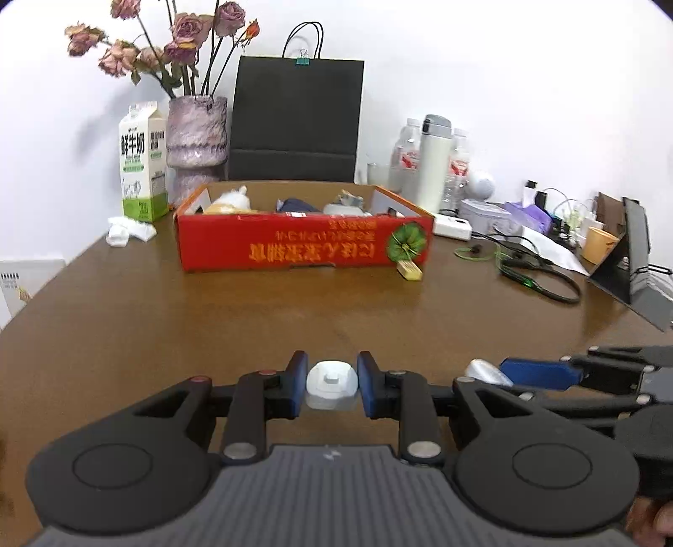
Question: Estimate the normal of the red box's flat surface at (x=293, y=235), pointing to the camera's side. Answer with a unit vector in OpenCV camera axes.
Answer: x=0.24, y=0.47, z=-0.85

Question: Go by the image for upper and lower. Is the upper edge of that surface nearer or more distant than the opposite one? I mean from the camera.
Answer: Nearer

